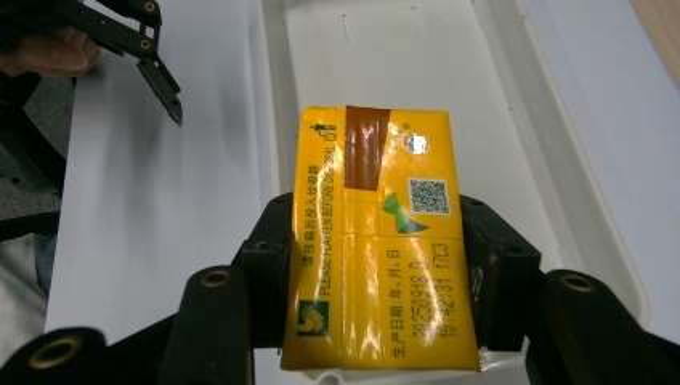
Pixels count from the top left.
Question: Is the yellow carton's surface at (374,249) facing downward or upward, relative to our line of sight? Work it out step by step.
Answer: Normal (right, down, forward): [0.03, -0.35, -0.94]
Result: Upward

